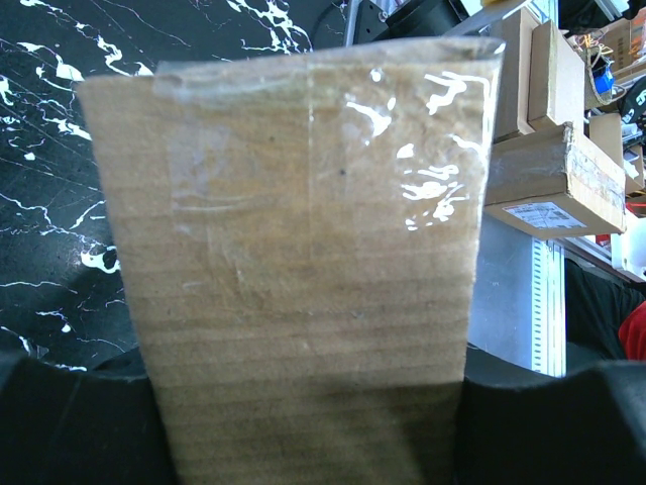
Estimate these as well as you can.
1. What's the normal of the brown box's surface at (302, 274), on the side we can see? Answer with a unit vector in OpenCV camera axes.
x=0.03, y=0.33, z=-0.94
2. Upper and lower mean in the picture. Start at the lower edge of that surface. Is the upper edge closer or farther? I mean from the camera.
closer
